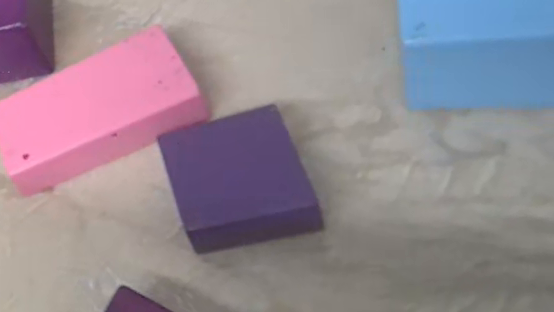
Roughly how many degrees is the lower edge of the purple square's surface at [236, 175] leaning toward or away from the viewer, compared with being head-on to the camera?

27 deg toward the viewer

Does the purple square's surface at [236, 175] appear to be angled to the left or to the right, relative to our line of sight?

to the left

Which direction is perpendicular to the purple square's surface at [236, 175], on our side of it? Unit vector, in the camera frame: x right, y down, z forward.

x=-0.10, y=-0.47, z=-0.88

